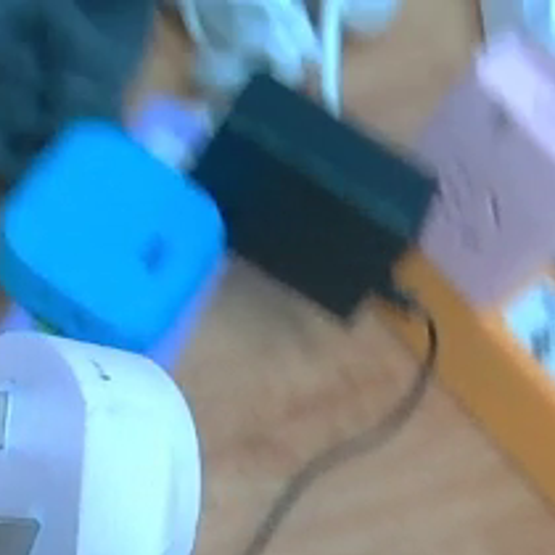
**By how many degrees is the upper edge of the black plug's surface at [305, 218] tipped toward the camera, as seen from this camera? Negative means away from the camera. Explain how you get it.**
Normal (right, down, forward): (-0.26, 0.57, -0.78)
Result: 33

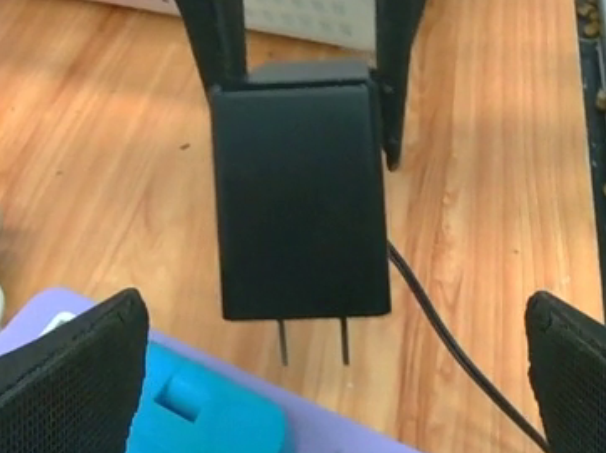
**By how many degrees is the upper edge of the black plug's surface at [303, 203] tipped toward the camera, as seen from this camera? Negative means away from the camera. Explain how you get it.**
Normal (right, down, forward): (-0.09, 0.23, -0.97)
Result: 11

